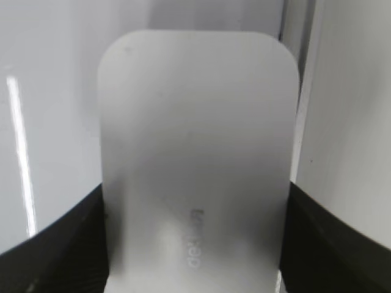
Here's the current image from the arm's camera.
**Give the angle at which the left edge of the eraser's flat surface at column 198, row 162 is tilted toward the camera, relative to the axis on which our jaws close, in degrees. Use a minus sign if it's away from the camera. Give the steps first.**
Normal (right, down, forward): x=-0.01, y=0.24, z=-0.97
Line between the fingertips: x=1.00, y=-0.01, z=0.02
Result: -2

